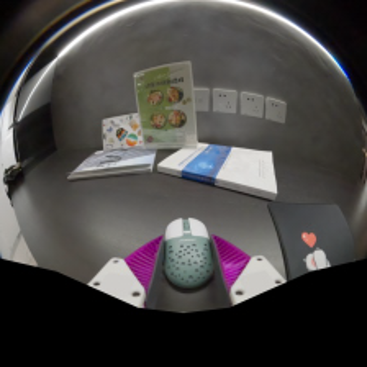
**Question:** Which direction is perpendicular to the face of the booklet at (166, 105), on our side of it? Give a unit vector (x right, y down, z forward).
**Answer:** [-0.24, 0.51, -0.82]

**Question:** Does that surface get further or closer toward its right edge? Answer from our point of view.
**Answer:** Closer

